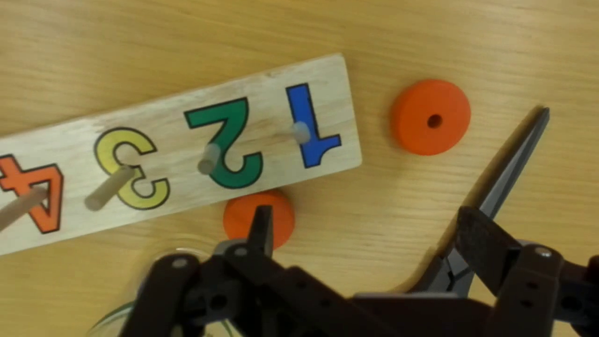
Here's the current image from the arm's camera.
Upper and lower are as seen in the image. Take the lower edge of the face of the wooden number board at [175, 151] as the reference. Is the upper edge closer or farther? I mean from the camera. closer
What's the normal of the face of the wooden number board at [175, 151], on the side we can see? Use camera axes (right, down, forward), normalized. (0.08, 0.39, -0.92)
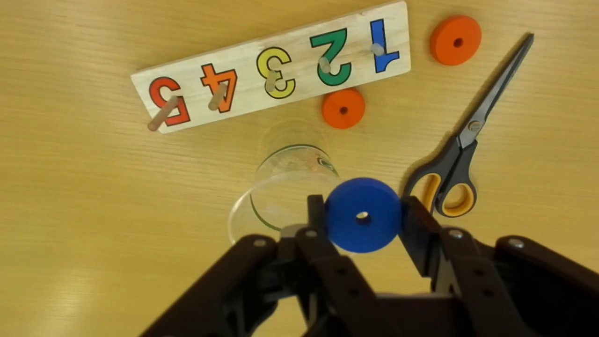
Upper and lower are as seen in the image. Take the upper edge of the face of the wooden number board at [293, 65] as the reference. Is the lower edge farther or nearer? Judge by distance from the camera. farther
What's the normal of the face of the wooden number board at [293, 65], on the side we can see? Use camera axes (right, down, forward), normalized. (0.04, 0.54, -0.84)
